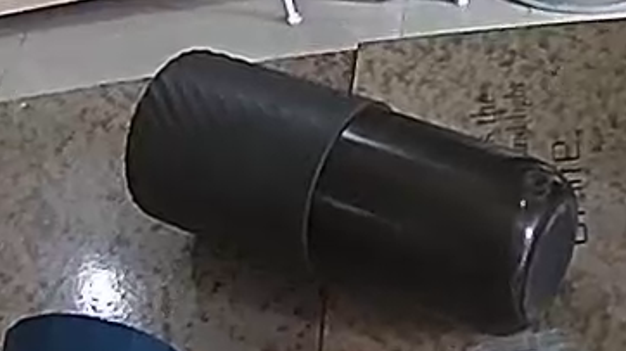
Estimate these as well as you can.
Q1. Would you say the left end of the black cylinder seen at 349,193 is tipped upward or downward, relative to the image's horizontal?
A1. Upward.

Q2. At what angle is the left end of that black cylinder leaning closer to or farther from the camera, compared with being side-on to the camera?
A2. 26 deg farther from the camera.

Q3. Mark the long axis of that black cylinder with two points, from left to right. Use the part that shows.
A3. 132,118 and 567,269

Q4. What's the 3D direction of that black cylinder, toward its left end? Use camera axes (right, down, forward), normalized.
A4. x=-0.84, y=-0.29, z=0.45

